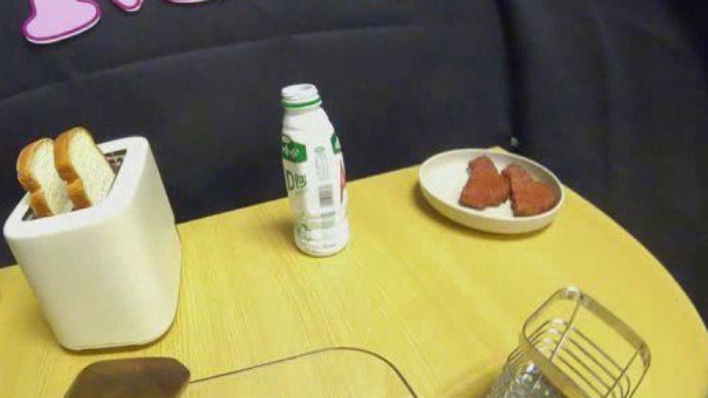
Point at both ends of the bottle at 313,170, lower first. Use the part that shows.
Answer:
322,257 and 297,84
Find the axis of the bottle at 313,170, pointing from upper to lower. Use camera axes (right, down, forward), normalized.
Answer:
[0.05, 0.94, 0.34]
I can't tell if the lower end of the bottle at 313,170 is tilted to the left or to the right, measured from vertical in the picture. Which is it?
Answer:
Right
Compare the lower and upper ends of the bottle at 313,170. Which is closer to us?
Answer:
Upper
